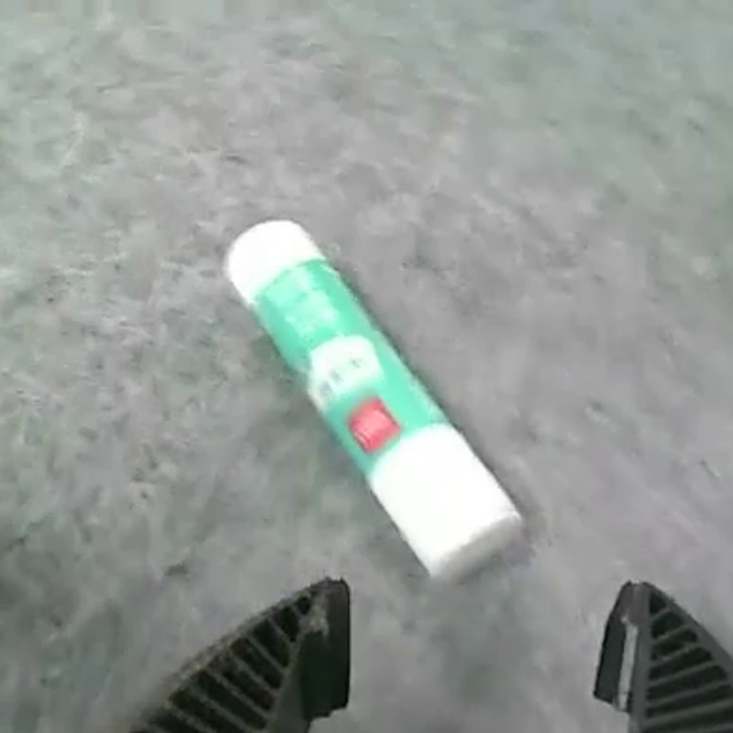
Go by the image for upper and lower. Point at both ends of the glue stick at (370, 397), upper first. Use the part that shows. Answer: (252, 227) and (482, 561)
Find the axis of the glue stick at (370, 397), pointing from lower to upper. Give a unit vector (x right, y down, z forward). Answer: x=-0.50, y=-0.71, z=0.49
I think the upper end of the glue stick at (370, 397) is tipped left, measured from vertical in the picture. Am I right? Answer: Yes
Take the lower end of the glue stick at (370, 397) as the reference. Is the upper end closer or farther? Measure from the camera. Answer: Farther
